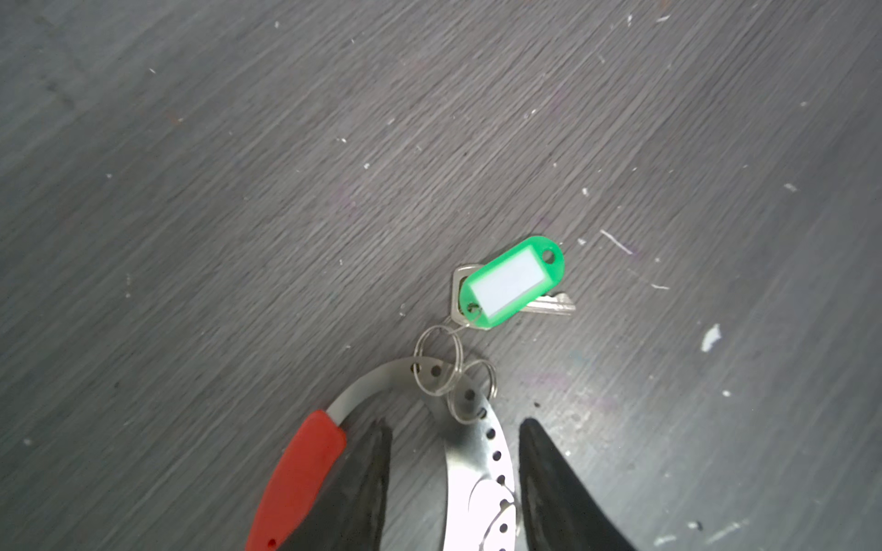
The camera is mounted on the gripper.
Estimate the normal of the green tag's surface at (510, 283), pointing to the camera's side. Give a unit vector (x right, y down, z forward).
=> (0.05, -0.13, -0.99)
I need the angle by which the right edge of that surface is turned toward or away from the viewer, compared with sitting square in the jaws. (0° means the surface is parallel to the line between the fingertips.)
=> 4 degrees away.
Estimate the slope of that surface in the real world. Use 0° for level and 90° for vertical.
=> 3 degrees.
